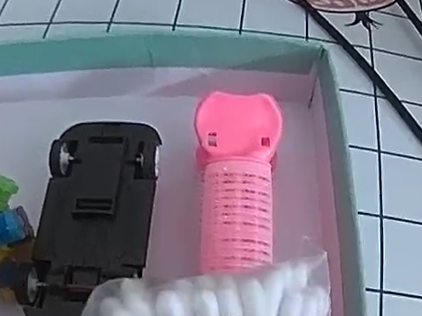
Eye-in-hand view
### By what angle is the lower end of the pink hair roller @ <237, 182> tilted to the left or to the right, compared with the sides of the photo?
1 degree left

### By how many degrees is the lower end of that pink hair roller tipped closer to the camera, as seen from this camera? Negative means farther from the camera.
29

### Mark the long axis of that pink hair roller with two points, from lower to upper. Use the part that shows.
<235, 273> and <238, 92>

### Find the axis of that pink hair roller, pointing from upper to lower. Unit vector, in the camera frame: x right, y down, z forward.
[-0.03, 0.86, -0.50]

